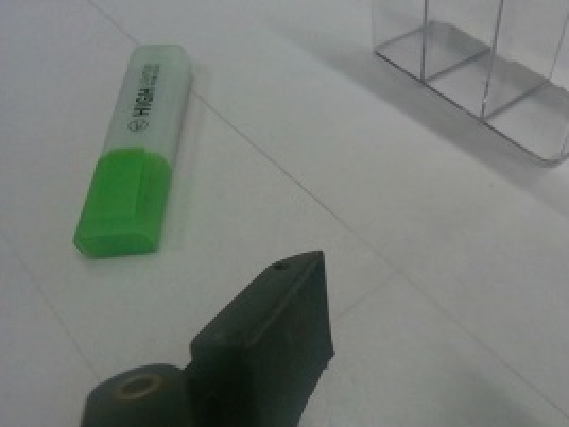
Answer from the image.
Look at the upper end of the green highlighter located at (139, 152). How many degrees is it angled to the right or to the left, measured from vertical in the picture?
to the right by 16 degrees
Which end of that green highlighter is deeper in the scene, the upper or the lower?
the upper end
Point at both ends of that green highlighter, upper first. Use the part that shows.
(170, 43) and (109, 260)
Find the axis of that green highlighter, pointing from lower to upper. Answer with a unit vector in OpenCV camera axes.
x=0.02, y=-0.74, z=0.67
